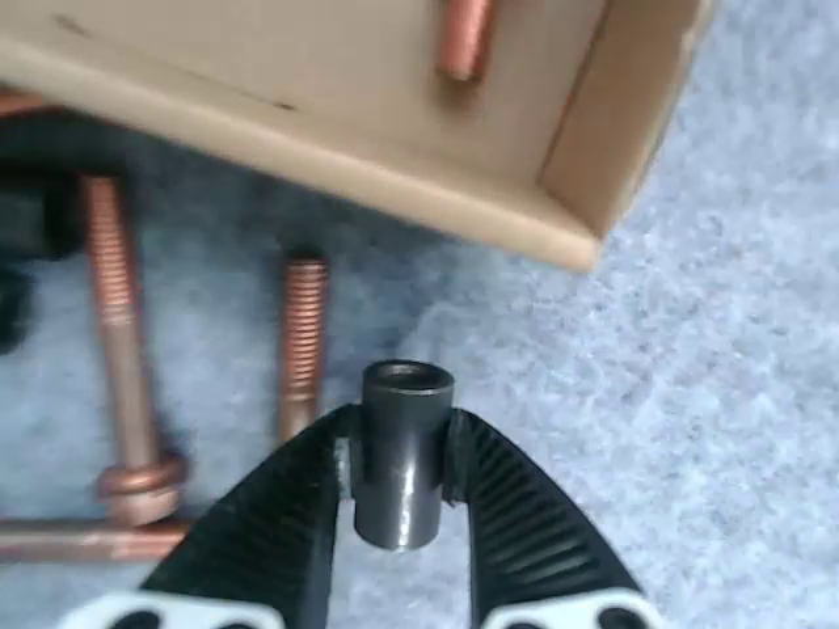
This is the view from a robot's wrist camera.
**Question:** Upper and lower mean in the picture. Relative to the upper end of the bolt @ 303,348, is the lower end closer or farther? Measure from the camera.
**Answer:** Farther

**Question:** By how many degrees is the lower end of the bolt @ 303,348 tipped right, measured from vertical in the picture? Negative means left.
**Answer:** -5

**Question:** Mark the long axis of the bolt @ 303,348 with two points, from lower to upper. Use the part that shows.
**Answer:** 295,442 and 311,256

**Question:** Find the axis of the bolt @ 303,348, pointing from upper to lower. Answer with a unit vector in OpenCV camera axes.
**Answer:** x=-0.13, y=0.96, z=0.25

